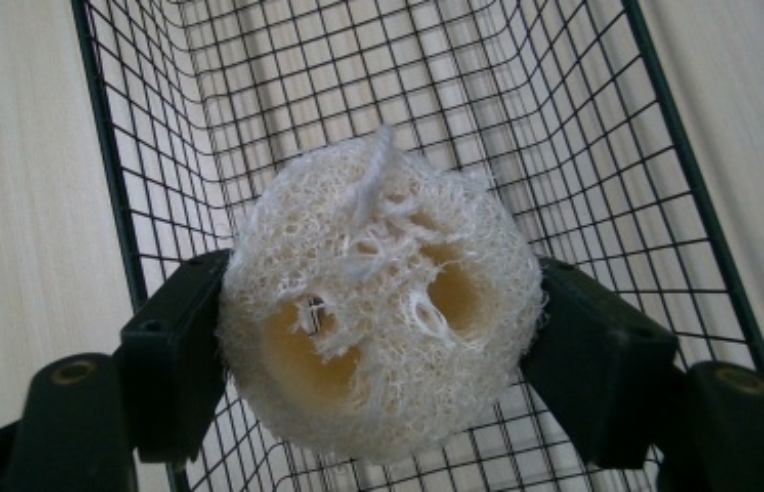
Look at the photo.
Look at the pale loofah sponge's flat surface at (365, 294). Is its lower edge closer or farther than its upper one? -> farther
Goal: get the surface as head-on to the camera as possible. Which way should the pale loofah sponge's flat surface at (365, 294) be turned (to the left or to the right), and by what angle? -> turn it 3° left
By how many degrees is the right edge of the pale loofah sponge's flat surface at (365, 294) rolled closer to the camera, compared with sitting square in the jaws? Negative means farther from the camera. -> 2
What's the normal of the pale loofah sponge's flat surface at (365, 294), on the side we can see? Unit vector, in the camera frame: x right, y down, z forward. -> (0.09, 0.18, -0.98)
